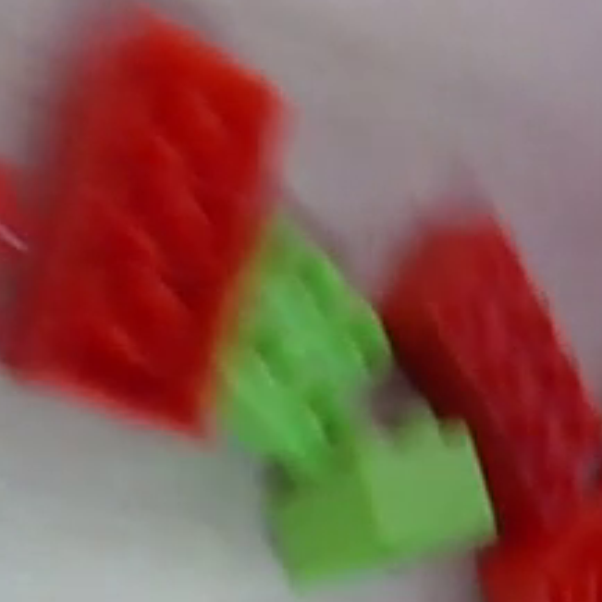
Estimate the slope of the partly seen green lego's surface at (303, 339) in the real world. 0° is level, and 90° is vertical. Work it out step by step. Normal (right, down, forward): x=0.66, y=-0.07, z=-0.75
Up: x=0.65, y=-0.03, z=-0.76
Result: 2 degrees
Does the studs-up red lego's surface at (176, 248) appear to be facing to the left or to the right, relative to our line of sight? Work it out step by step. Normal (right, down, forward): x=0.59, y=-0.03, z=-0.81
Result: Right
